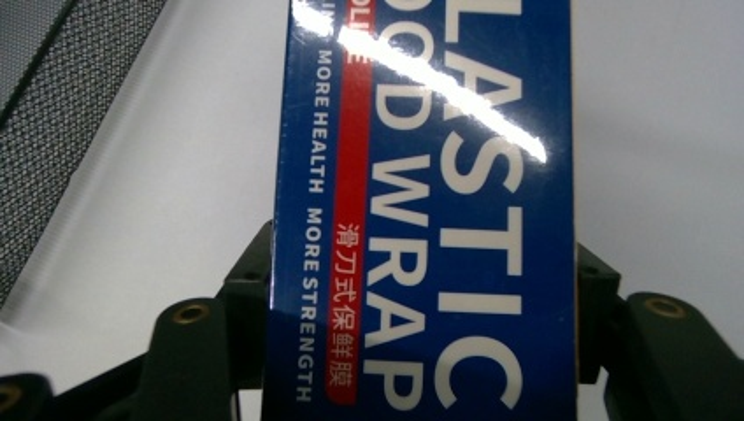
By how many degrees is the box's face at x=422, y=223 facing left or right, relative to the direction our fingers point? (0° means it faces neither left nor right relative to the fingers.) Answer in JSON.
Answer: {"direction": "left", "degrees": 3}
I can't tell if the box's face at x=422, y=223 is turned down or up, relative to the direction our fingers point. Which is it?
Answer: up
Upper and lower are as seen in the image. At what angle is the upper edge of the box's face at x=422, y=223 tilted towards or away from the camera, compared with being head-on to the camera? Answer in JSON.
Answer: {"direction": "away", "degrees": 4}
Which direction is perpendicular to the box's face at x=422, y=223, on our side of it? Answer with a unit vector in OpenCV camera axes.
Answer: (-0.03, -0.10, -0.99)
